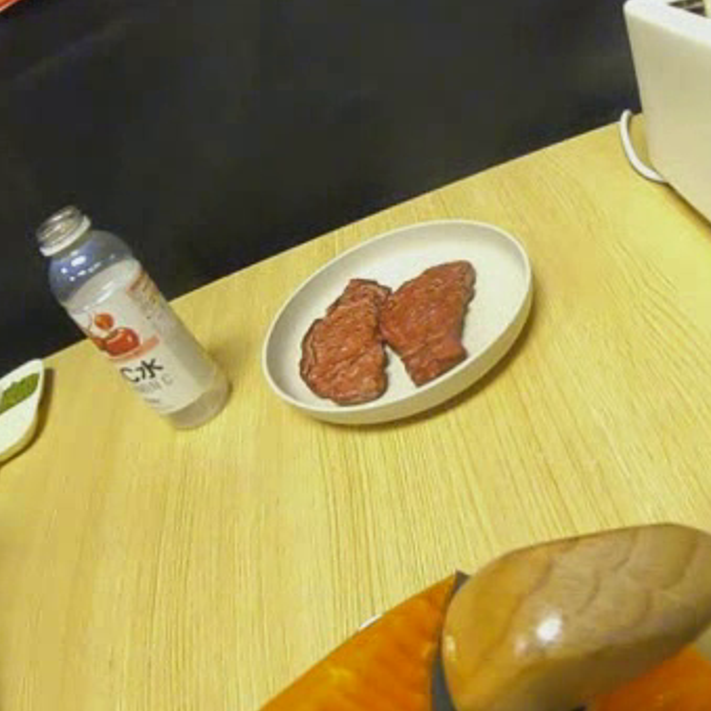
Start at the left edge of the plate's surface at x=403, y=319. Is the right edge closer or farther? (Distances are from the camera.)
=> closer
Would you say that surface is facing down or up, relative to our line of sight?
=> up
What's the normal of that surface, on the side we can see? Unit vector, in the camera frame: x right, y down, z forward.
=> x=-0.43, y=-0.66, z=-0.62
